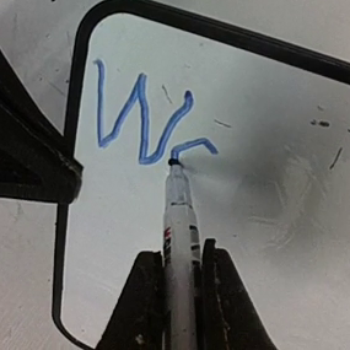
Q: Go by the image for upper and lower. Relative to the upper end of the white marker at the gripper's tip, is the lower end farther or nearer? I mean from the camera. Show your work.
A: Ends: lower [184, 349]; upper [177, 158]
Axis, upper to lower (right, down, forward): (0.00, 0.36, -0.93)
Result: Nearer.
